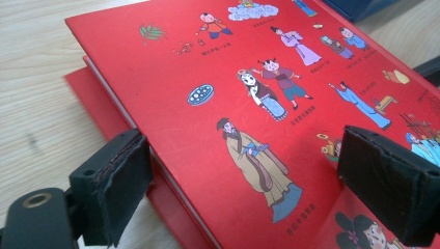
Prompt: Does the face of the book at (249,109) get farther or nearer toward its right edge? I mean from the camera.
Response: farther

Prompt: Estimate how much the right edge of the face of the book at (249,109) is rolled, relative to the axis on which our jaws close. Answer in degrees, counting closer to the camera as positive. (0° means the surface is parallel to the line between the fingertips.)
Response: -12

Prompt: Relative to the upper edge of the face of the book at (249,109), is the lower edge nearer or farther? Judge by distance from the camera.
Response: nearer

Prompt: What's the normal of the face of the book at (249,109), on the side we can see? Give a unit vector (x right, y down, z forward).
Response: (0.21, -0.51, -0.83)

